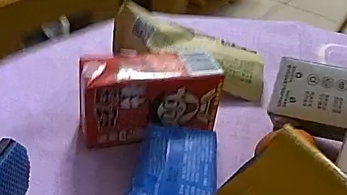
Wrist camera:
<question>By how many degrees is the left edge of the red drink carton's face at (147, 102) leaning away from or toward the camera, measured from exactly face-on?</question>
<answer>toward by 11 deg</answer>
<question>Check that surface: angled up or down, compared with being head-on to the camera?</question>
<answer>down</answer>
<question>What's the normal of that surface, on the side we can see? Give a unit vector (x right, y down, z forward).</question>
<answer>(0.23, 0.49, -0.84)</answer>
